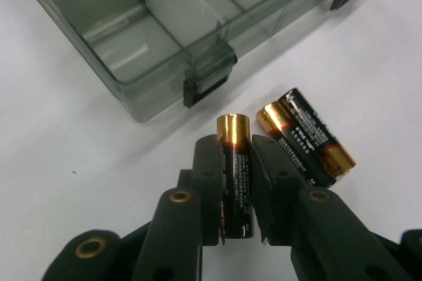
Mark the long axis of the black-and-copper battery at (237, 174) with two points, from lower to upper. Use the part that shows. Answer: (239, 238) and (235, 113)
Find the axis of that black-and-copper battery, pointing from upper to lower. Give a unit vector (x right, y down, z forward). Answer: x=0.01, y=0.97, z=-0.24
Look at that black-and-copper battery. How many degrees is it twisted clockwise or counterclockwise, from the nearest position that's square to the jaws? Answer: 1° CCW.
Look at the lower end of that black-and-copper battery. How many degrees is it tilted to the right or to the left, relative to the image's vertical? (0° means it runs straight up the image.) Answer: 2° right.
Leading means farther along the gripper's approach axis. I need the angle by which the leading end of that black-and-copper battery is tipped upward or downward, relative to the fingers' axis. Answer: 58° up.
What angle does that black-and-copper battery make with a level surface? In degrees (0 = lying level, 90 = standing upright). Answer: 3°.
